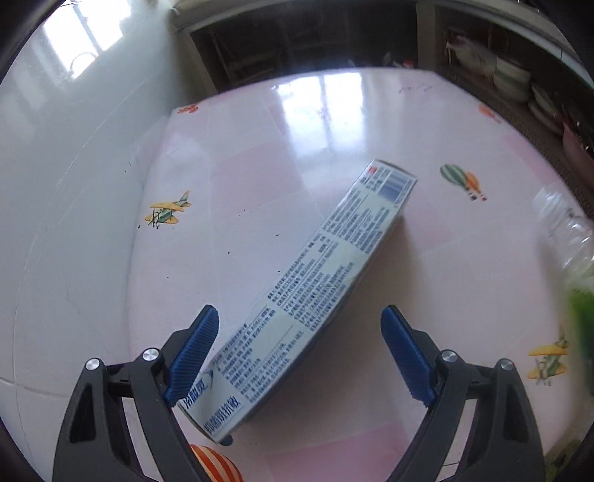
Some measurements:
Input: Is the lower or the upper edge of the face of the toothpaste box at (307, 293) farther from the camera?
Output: The upper edge.
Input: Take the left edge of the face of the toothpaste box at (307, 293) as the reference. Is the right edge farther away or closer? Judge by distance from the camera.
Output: Closer.
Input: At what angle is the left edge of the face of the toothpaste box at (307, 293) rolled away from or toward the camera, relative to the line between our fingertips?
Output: Away from the camera by 14 degrees.
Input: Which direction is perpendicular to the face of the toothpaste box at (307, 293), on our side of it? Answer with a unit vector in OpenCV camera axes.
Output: (-0.22, -0.50, -0.84)
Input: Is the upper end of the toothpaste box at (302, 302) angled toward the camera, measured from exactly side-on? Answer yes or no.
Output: No.
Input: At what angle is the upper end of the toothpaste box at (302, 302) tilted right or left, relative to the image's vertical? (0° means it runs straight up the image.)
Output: Right by 37 degrees.
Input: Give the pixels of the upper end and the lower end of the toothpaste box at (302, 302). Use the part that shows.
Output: (397, 164) and (197, 429)
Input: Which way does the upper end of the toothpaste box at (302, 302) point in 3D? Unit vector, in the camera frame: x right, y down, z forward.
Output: (0.60, -0.75, 0.29)
